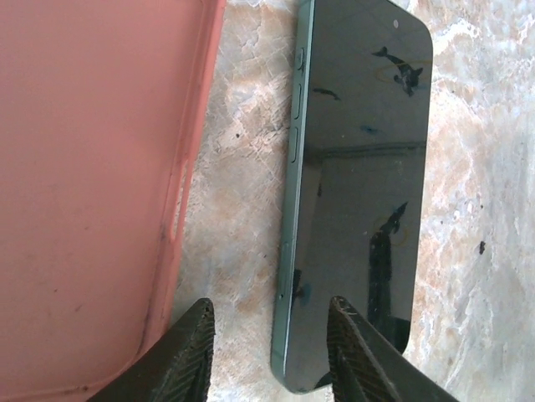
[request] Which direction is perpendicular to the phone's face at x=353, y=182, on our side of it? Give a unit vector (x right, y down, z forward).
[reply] (0.55, 0.05, -0.83)
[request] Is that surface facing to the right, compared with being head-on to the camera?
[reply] Yes.
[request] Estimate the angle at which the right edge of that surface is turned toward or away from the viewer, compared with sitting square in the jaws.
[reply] Away from the viewer by 34 deg.
